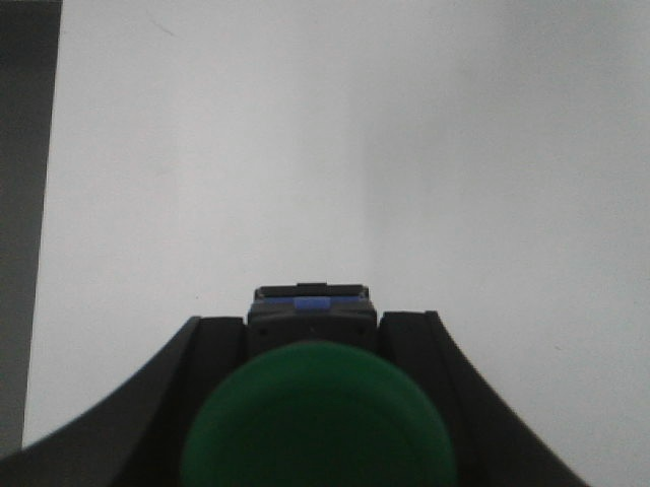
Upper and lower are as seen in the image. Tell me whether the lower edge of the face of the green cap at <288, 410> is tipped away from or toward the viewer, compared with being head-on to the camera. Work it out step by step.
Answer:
Normal (right, down, forward): [-0.01, -0.48, -0.88]
Result: Toward.
